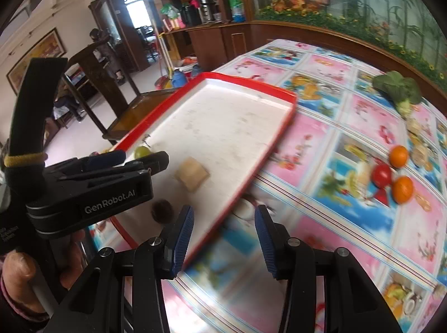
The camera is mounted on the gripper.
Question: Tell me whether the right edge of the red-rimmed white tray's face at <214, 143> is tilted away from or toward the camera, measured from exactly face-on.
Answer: toward

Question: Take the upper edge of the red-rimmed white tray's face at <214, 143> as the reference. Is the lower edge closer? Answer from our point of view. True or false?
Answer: true

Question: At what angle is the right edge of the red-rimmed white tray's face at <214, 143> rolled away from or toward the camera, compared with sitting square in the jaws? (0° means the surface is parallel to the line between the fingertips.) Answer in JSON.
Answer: {"direction": "toward", "degrees": 10}

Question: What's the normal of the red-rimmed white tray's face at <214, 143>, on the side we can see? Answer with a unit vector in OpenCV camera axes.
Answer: [-0.16, -0.55, -0.82]

